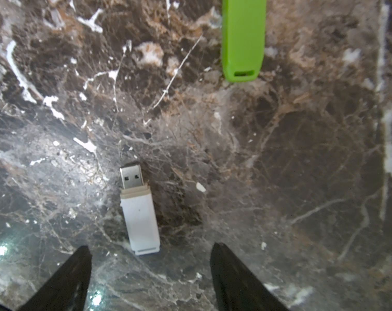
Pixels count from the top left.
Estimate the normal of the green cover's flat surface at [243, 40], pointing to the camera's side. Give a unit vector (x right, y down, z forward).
(0.22, 0.17, -0.96)
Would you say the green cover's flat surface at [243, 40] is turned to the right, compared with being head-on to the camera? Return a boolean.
true
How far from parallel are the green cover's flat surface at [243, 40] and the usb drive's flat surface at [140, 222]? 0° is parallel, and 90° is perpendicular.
2 degrees
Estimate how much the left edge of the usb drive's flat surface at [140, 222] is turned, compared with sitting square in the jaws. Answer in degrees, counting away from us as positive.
-1
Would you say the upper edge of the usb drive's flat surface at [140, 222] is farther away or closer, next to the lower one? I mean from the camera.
closer
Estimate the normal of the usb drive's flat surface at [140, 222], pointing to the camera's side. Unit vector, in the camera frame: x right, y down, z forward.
(0.25, 0.20, -0.95)
